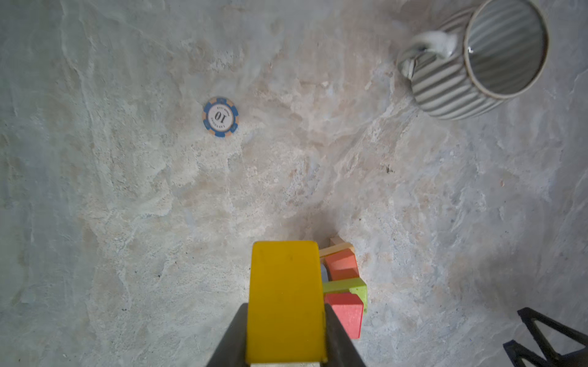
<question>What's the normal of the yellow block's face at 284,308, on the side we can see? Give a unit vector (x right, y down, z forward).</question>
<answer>[0.04, -0.56, -0.83]</answer>
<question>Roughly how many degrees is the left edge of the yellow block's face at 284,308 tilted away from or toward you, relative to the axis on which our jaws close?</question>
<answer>0°</answer>
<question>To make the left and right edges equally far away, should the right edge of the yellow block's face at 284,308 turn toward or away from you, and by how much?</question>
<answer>0°</answer>
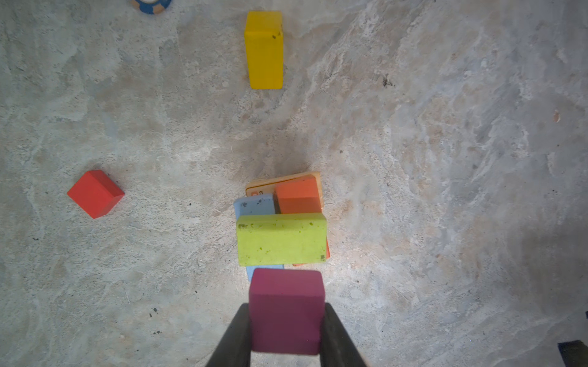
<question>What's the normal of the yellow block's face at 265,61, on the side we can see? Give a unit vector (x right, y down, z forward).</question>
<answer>[0.08, 0.79, -0.61]</answer>
